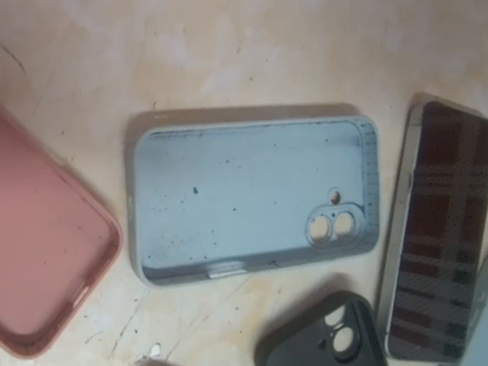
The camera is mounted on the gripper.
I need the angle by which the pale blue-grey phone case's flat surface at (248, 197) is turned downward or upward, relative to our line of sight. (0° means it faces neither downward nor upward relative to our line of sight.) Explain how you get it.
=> Normal (right, down, forward): (0.62, 0.07, -0.78)
Result: Down by 8 degrees
